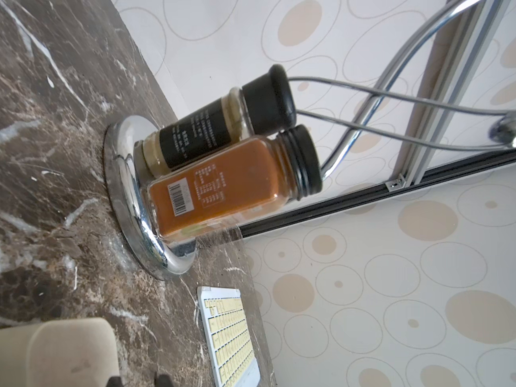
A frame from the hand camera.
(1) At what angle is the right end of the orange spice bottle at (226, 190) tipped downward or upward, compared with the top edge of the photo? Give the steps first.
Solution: Ends: right (317, 155); left (152, 218)
Result: Upward by 21°.
